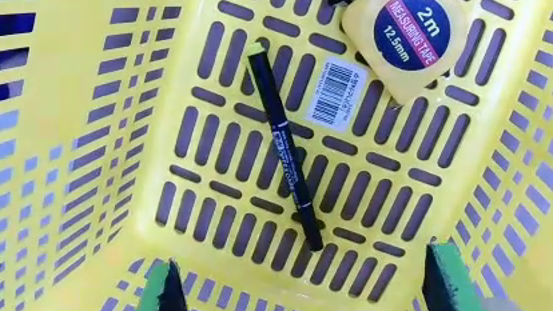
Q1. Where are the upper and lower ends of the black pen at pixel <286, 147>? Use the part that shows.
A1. <253, 44> and <318, 250>

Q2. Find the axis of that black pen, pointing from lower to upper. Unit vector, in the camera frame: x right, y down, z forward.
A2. x=-0.29, y=-0.90, z=-0.32

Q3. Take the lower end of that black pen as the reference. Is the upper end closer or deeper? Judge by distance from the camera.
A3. Closer

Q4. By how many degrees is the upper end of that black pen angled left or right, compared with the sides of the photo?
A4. 17° left

